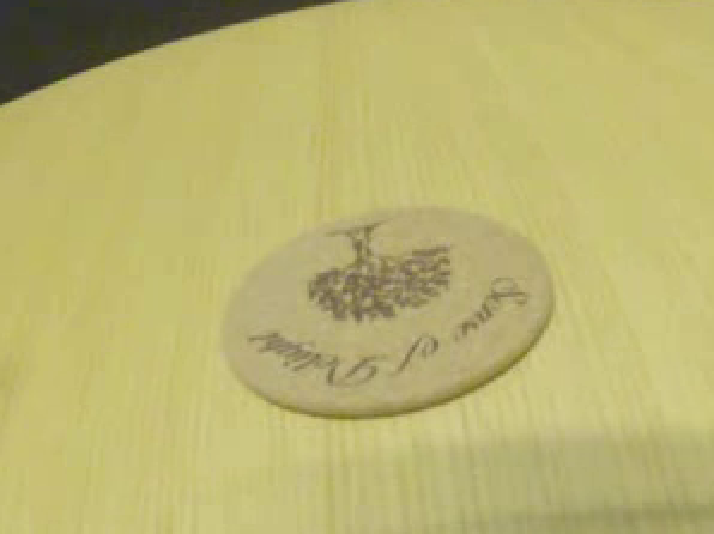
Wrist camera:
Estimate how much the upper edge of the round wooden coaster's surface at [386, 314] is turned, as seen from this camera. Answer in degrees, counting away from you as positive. 46
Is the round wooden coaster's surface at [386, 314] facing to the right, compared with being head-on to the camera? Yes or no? No.
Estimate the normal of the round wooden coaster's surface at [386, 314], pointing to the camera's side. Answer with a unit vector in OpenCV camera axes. [-0.23, -0.75, -0.62]
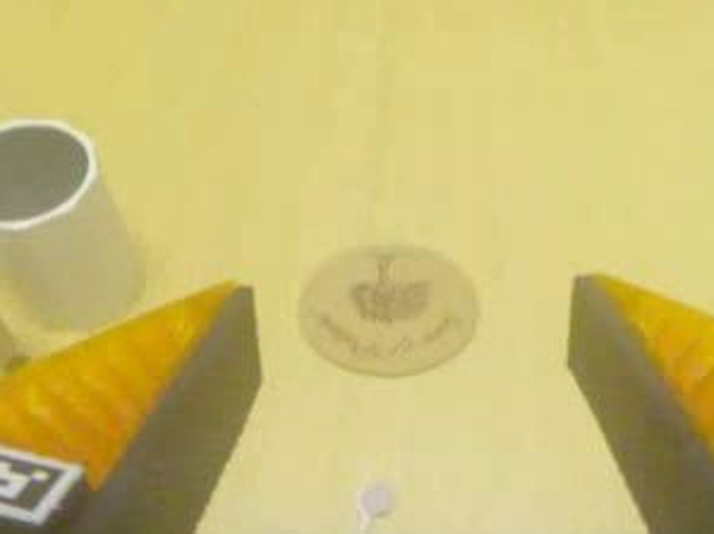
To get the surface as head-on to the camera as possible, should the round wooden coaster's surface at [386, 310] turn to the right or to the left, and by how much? Turn it right by 1 degree.
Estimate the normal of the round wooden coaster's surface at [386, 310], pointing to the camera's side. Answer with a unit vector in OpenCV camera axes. [-0.04, -0.55, -0.83]
